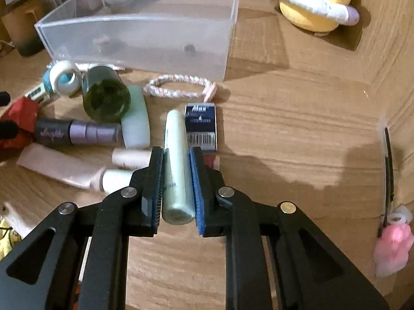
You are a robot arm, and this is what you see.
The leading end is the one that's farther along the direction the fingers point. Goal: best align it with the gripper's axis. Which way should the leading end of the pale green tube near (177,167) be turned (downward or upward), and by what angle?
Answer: Turn it down by 12°
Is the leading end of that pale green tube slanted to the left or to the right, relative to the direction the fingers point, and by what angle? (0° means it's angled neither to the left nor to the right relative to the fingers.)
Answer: Left by 1°
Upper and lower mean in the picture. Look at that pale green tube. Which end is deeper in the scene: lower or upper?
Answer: Upper
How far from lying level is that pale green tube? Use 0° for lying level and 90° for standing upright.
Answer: 22°
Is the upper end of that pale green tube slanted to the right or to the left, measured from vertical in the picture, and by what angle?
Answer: Left by 3°
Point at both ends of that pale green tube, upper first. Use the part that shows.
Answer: (174,109) and (180,224)
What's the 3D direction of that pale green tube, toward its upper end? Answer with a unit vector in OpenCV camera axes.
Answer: (-0.16, -0.65, 0.74)
